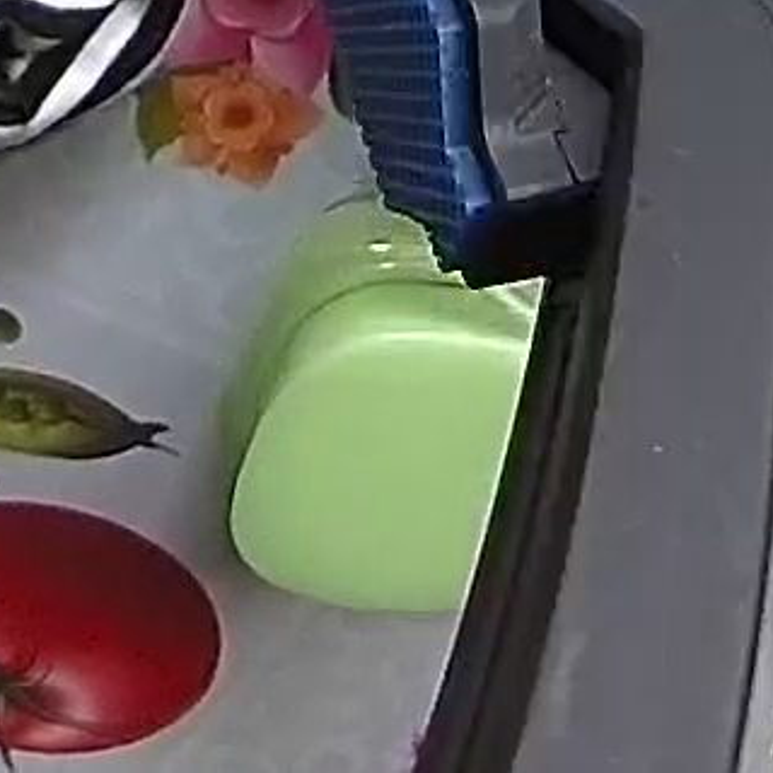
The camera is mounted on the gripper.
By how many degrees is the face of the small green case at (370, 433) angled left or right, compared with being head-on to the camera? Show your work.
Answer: Normal (right, down, forward): [0.01, 0.43, -0.90]
Result: 0 degrees.
